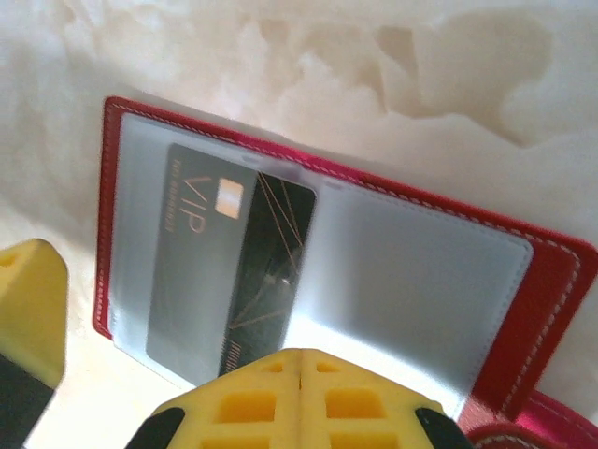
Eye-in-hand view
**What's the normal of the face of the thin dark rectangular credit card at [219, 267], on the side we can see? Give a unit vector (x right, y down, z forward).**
[-0.44, 0.18, -0.88]

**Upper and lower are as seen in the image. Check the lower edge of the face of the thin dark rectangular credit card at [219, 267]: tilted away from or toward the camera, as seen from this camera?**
away

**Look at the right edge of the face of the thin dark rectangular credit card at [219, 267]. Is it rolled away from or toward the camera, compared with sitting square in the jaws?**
toward

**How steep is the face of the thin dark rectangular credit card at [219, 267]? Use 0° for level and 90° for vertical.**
0°

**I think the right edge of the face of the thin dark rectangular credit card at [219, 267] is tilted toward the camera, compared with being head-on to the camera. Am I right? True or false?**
true

